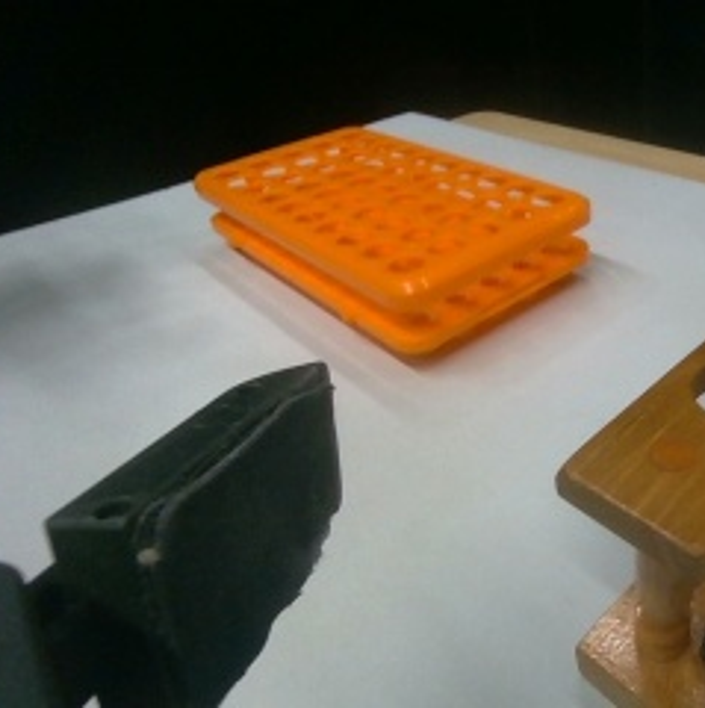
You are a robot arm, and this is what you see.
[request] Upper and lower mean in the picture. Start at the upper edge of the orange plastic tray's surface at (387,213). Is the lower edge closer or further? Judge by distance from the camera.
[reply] Closer.
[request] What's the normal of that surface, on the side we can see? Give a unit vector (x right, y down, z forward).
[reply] [-0.26, -0.80, -0.53]
